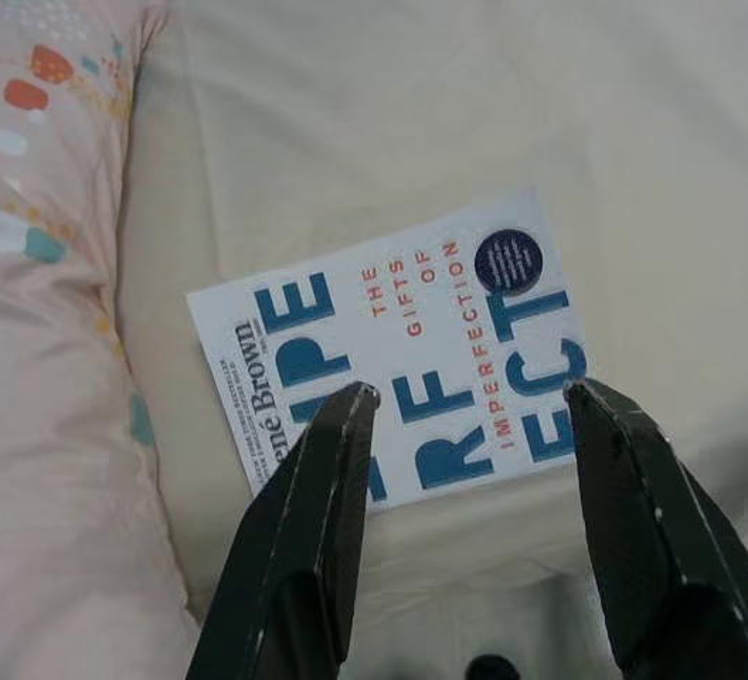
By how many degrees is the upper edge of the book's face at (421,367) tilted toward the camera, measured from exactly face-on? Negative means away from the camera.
3

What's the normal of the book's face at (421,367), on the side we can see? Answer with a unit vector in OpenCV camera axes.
x=-0.20, y=0.01, z=-0.98

